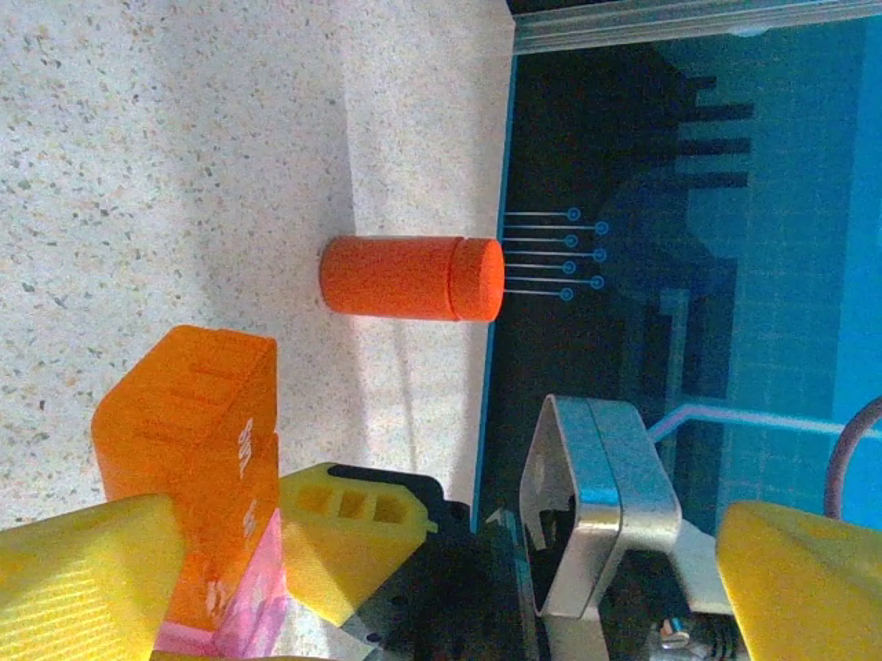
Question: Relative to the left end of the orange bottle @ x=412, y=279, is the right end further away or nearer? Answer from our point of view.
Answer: Nearer.

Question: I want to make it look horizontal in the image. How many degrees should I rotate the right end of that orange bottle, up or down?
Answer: 0 degrees.

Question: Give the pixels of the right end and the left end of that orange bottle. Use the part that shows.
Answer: x=503, y=280 and x=320, y=278

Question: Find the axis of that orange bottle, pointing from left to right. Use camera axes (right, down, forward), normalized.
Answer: [0.93, 0.04, -0.37]

